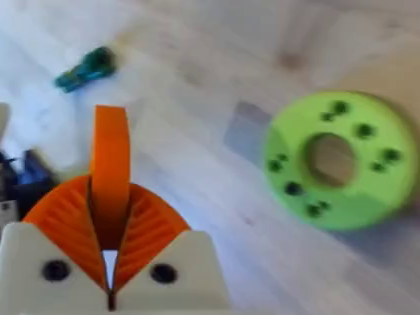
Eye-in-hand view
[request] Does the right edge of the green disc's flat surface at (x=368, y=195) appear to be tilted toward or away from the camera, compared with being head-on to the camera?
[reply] toward
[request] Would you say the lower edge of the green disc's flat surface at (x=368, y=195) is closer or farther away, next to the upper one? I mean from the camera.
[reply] farther away
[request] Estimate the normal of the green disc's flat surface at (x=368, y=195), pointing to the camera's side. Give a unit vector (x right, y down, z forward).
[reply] (-0.61, 0.10, -0.78)
